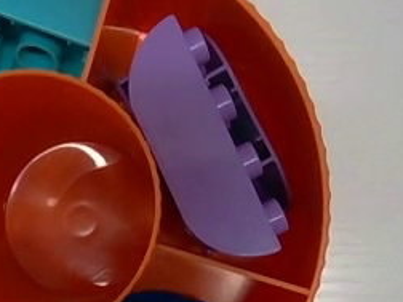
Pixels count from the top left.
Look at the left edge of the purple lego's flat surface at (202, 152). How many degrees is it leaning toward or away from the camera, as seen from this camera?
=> toward by 4°
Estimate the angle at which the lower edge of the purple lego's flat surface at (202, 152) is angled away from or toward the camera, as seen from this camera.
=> toward by 8°
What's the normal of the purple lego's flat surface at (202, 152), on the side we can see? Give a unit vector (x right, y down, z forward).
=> [0.07, -0.14, -0.99]
